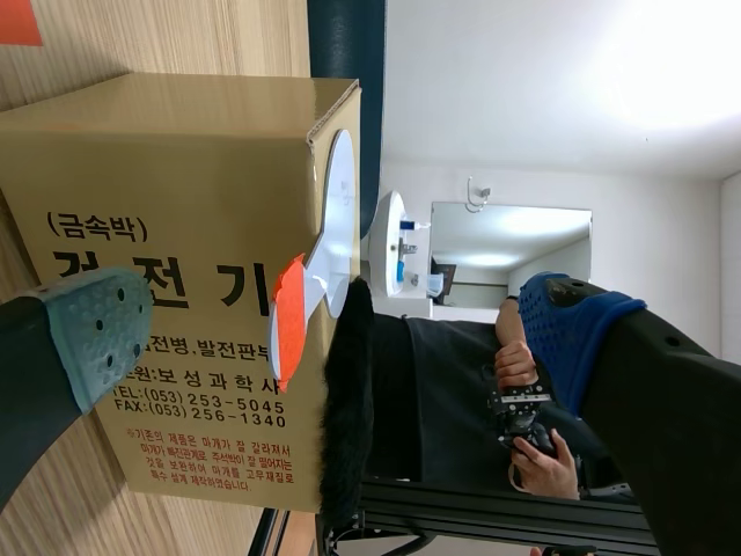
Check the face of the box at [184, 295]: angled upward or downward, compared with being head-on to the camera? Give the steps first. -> Normal (right, down, forward): [-0.13, 0.52, -0.84]
Result: Down
